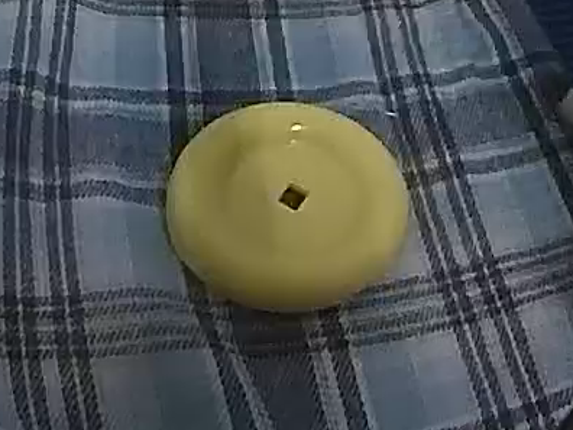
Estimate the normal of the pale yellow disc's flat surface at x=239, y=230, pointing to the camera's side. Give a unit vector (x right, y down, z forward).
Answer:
(0.23, -0.45, -0.86)
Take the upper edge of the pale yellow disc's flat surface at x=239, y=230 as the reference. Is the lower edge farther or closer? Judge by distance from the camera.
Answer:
closer
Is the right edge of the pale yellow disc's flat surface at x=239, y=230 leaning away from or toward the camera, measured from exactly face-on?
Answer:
away from the camera
